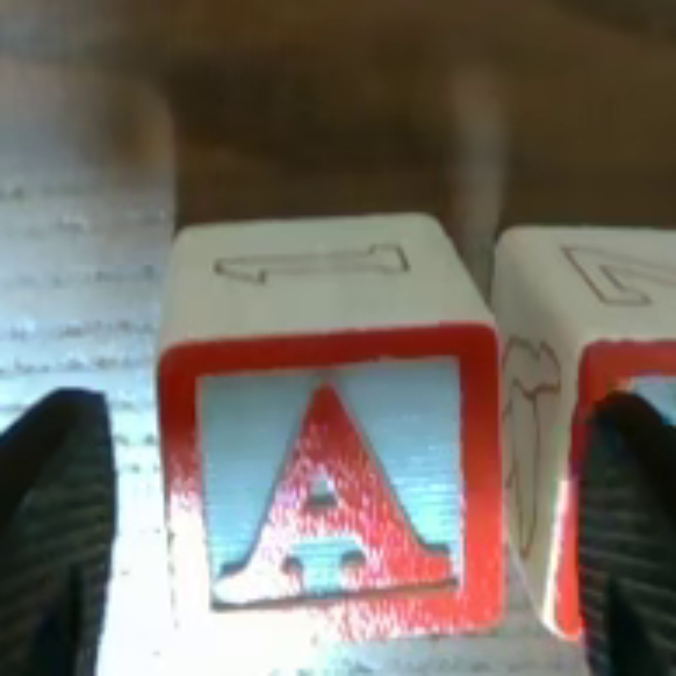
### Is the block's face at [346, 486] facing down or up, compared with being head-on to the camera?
Down

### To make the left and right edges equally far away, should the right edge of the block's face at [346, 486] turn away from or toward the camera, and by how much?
Turn it 7° toward the camera

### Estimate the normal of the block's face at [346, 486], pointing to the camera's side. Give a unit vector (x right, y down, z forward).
(0.09, 0.39, -0.91)

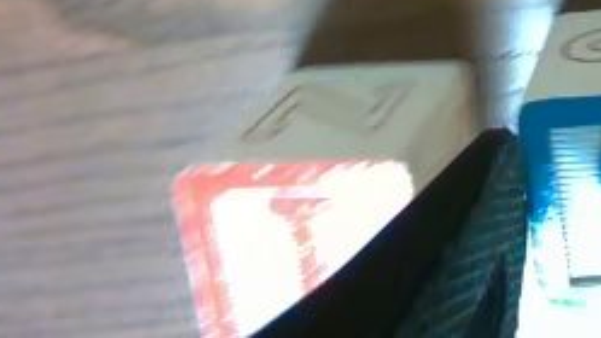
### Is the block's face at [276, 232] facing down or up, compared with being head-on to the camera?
Down

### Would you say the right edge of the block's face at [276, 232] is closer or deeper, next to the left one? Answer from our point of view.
Closer

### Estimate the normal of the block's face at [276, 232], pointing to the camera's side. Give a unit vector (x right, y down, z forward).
(-0.38, 0.48, -0.79)

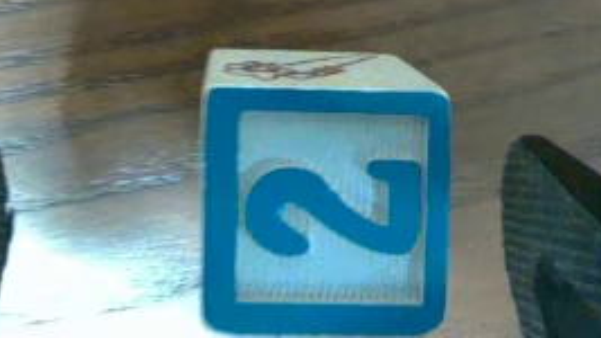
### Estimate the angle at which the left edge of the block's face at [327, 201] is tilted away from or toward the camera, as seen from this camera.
8° toward

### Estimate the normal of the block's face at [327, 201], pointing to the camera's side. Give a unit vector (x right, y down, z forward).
(0.09, 0.29, -0.95)

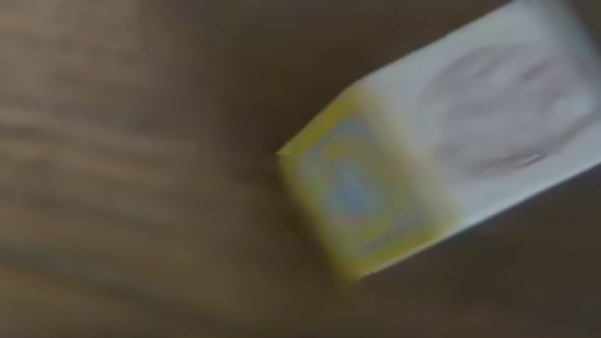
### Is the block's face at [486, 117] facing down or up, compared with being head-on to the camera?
Up

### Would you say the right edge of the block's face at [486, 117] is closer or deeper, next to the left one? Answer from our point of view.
Deeper

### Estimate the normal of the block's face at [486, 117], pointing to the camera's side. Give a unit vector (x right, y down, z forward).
(0.40, -0.36, -0.85)

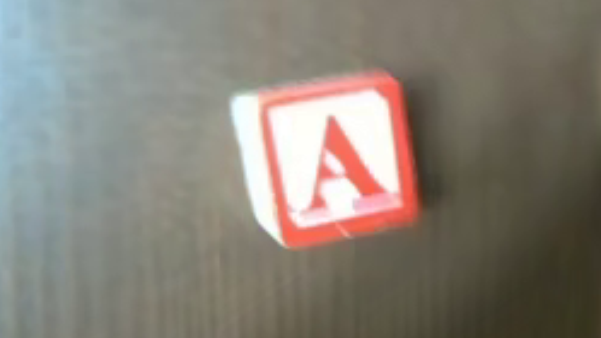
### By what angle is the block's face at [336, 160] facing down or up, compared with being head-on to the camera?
4° down

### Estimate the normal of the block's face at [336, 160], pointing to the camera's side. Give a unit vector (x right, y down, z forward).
(0.19, 0.07, -0.98)

